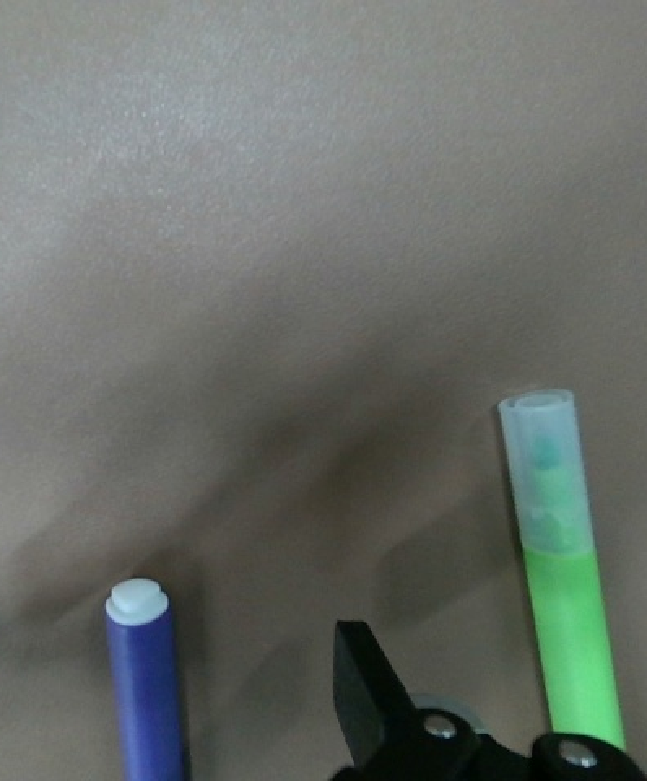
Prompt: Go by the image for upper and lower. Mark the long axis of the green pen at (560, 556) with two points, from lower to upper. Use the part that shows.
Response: (593, 745) and (532, 392)

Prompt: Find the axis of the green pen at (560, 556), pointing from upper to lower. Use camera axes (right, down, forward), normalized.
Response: [0.22, 0.95, 0.23]

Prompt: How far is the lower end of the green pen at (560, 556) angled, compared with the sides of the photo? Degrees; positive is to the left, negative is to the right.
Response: -10

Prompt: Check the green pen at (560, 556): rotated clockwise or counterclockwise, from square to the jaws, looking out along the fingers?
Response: CCW

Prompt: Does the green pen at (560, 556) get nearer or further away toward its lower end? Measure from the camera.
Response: further away

